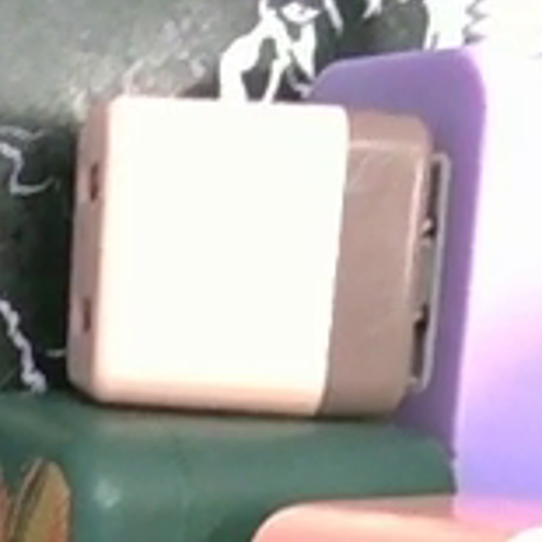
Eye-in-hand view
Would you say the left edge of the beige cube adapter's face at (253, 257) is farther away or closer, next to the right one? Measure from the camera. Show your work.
Normal (right, down, forward): x=0.32, y=0.00, z=-0.95
Result: Closer.
